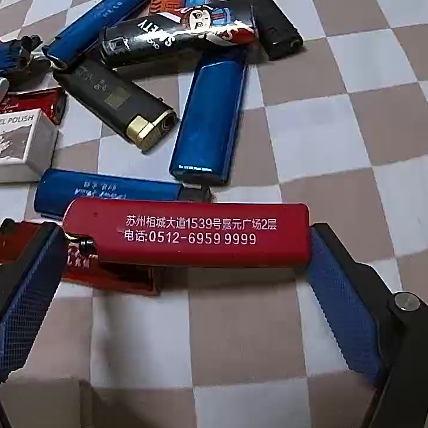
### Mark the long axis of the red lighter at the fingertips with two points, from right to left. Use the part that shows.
(311, 238) and (61, 223)

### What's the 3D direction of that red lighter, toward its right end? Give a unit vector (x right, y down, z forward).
[1.00, 0.05, 0.04]

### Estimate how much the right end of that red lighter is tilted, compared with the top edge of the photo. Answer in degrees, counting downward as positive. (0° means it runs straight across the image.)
3

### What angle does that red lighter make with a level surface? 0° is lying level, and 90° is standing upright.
11°

